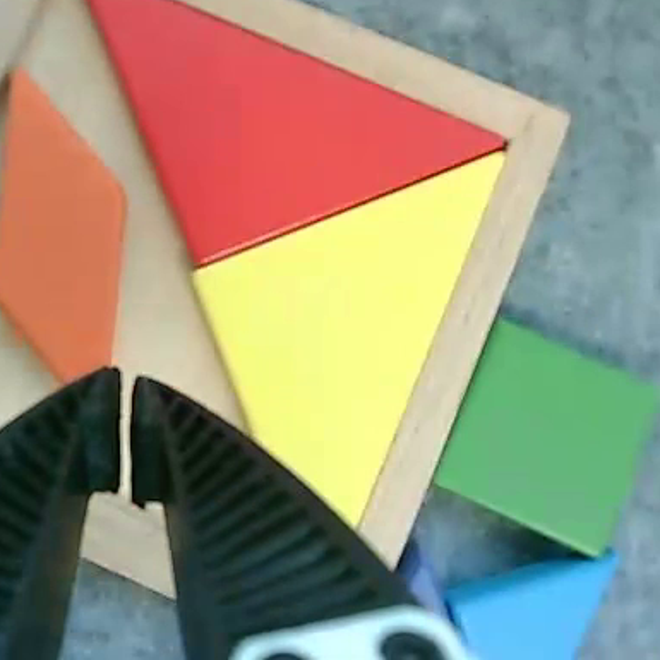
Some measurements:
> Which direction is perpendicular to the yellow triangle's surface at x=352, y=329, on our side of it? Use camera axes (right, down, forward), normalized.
[0.21, 0.00, -0.98]
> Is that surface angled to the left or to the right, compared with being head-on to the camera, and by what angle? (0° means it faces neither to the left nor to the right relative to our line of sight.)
14 deg right
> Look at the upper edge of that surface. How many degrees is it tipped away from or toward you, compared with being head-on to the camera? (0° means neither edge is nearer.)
0 deg
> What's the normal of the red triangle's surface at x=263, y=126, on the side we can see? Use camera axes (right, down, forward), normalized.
[0.20, -0.02, -0.98]
